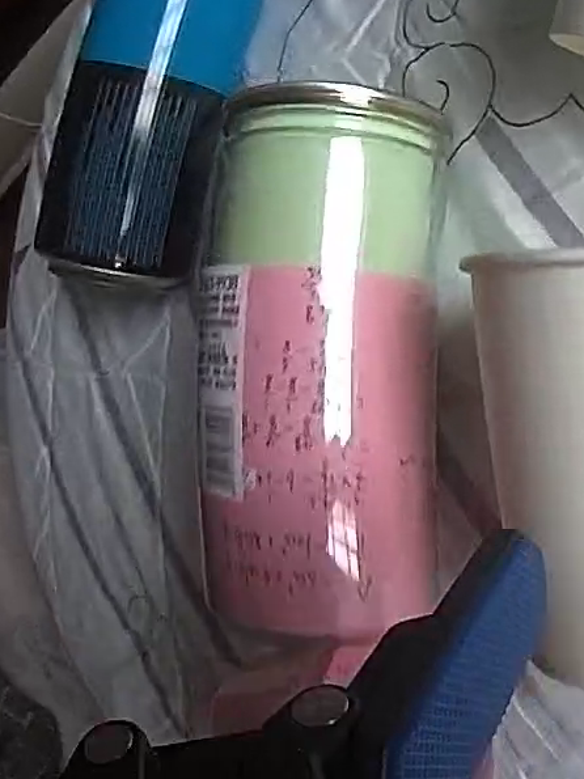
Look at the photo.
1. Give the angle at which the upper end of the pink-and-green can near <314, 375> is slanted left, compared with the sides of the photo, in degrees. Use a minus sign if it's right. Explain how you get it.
Ends: upper <334, 84>; lower <336, 666>
Result: 0
